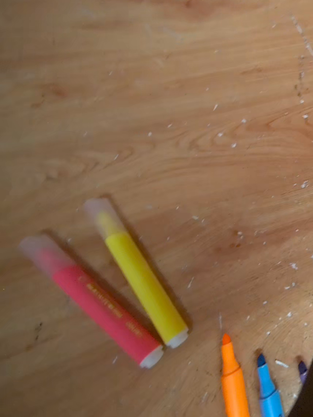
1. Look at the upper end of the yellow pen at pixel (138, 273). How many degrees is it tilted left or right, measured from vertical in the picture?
Left by 31 degrees
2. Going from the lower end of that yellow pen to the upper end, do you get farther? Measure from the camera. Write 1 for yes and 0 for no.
1
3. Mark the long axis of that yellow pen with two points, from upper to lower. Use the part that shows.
(93, 198) and (180, 343)
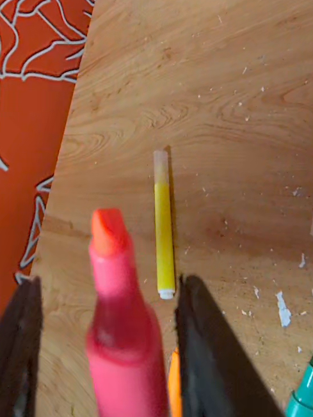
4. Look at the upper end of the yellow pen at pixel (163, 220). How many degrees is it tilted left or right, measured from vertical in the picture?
Left by 2 degrees
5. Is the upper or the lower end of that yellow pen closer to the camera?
Lower
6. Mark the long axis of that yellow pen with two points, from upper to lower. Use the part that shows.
(160, 149) and (166, 299)
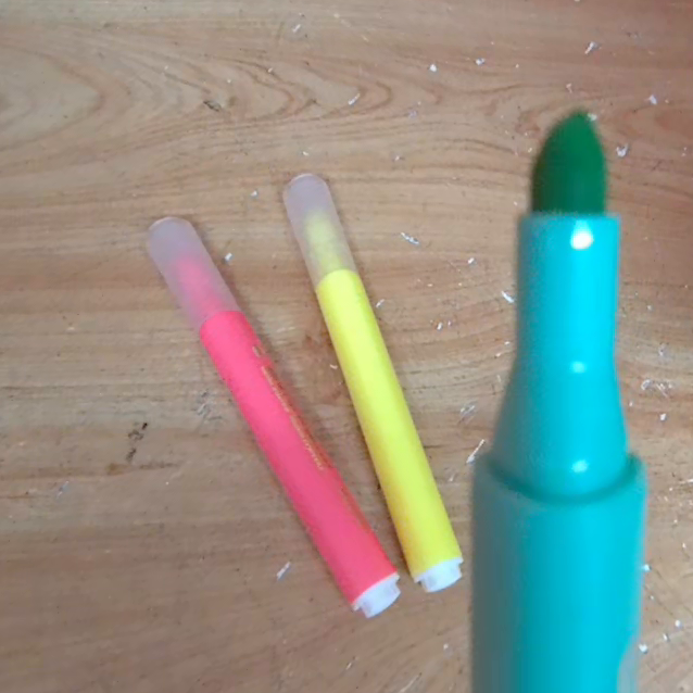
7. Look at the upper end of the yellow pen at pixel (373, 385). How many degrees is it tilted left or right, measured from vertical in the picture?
Left by 20 degrees
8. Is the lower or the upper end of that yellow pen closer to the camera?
Lower
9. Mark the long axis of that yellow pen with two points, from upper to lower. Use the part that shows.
(298, 176) and (446, 587)
